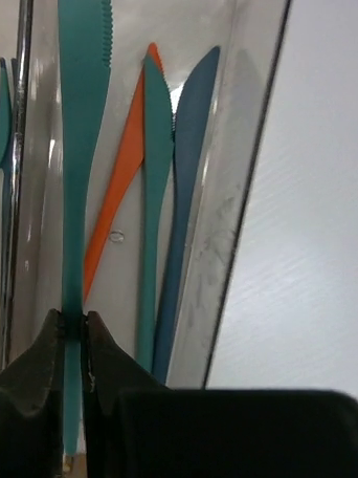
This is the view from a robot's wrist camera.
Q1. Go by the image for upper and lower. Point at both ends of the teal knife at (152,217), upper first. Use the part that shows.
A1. (162,53) and (142,370)

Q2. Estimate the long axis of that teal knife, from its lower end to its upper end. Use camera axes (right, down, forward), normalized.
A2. [0.07, -0.98, -0.21]

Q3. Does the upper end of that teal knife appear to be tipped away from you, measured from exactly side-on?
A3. No.

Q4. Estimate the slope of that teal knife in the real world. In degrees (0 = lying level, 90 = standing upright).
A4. 1°.

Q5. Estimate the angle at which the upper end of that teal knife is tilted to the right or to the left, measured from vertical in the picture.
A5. To the right by 4°.

